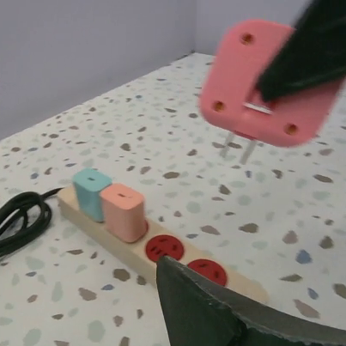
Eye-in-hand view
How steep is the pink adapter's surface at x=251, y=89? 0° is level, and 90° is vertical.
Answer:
64°
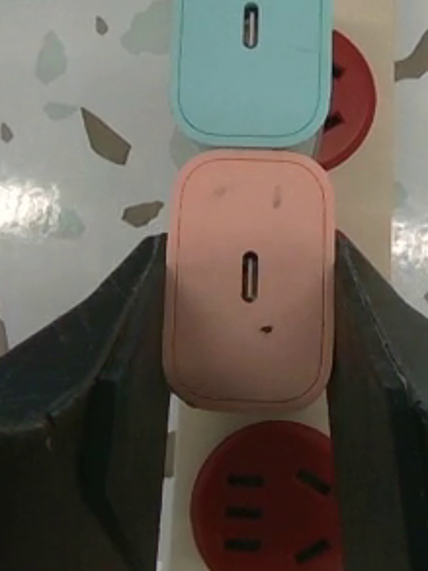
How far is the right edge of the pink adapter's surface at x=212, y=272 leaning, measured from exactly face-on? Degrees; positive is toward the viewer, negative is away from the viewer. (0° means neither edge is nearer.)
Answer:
5
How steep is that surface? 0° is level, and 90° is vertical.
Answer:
4°
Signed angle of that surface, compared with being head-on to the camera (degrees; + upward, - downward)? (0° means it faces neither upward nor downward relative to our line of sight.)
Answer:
2
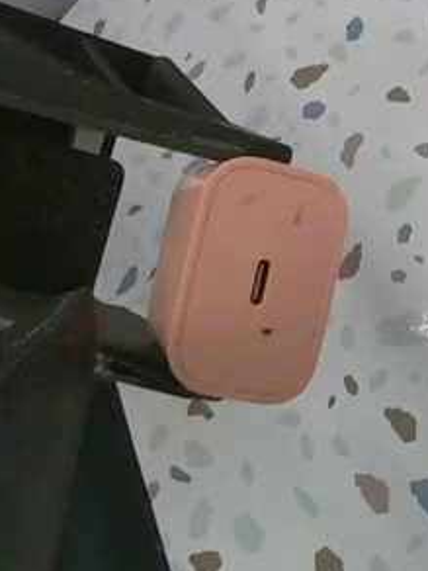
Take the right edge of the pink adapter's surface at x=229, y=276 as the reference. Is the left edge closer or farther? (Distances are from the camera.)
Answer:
Closer
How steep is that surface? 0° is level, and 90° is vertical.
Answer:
57°
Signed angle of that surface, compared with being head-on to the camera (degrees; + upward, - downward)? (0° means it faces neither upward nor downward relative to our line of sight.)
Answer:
-4
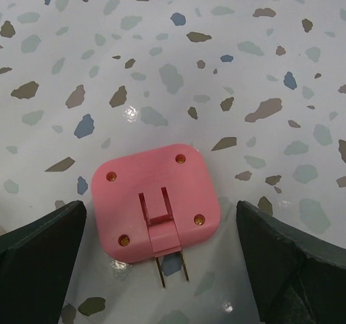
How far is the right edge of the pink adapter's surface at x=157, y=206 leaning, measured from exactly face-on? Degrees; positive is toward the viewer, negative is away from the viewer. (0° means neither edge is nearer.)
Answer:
5
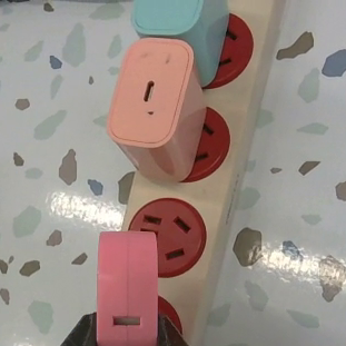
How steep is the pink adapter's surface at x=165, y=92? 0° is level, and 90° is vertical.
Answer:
2°
